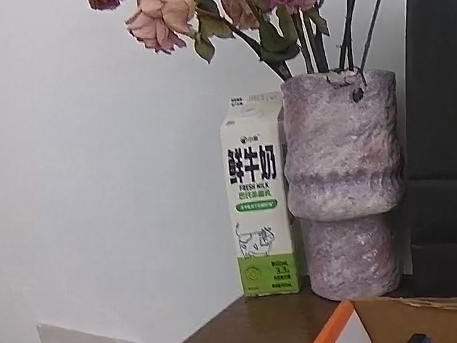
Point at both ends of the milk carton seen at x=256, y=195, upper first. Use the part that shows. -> x=246, y=95 and x=274, y=295
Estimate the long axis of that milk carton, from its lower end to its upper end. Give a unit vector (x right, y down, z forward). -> x=-0.14, y=-0.99, z=-0.04
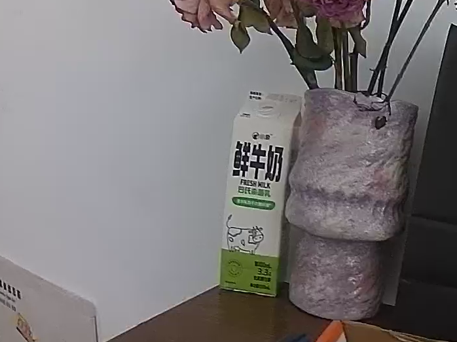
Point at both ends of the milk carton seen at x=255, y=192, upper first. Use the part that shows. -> x=267, y=91 and x=250, y=293
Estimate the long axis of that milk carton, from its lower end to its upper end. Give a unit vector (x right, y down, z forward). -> x=0.09, y=-0.99, z=-0.08
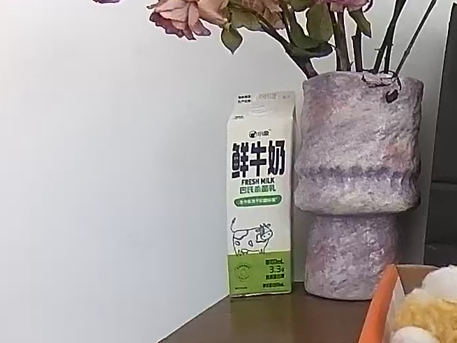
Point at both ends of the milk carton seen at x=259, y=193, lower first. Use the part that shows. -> x=264, y=295 and x=260, y=93
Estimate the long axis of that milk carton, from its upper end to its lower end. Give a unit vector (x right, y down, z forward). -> x=0.07, y=1.00, z=-0.03
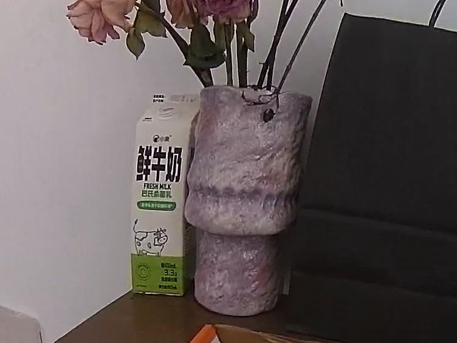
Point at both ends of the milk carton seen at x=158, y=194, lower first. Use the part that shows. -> x=160, y=297 and x=168, y=91
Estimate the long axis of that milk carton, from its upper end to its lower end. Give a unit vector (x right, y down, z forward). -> x=-0.05, y=1.00, z=0.08
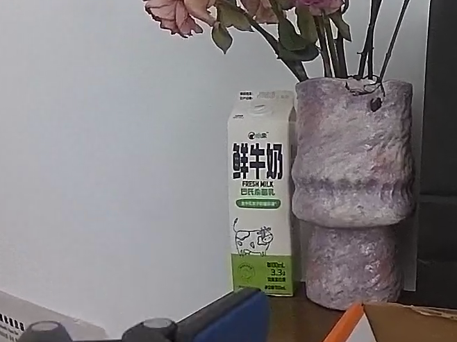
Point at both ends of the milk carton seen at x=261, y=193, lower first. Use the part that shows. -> x=264, y=295 and x=263, y=91
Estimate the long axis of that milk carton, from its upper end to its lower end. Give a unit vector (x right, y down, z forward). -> x=0.00, y=1.00, z=0.06
